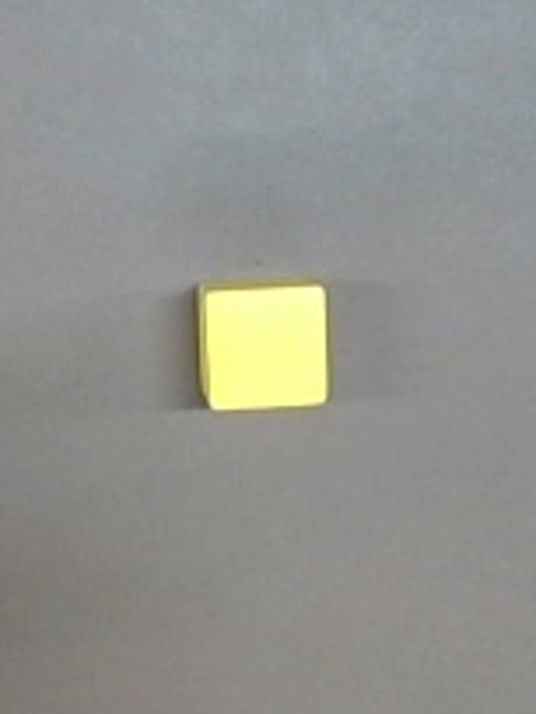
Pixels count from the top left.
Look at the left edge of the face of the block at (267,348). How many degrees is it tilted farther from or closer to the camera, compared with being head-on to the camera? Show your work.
Normal (right, down, forward): x=0.09, y=0.12, z=-0.99
Result: closer by 5°

